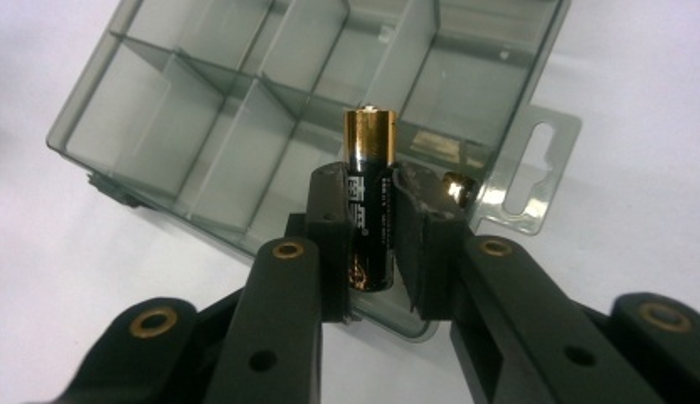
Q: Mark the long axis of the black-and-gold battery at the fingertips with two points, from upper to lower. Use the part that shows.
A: (x=367, y=106) and (x=375, y=290)
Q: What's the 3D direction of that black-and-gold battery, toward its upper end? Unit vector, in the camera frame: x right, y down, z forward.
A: (-0.06, -0.94, -0.33)
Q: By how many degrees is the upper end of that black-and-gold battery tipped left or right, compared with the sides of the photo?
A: left by 2 degrees
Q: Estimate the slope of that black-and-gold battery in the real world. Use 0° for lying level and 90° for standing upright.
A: 31 degrees
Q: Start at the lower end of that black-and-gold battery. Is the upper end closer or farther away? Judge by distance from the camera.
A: closer
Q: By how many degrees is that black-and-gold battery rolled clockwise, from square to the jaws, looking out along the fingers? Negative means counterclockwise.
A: -4
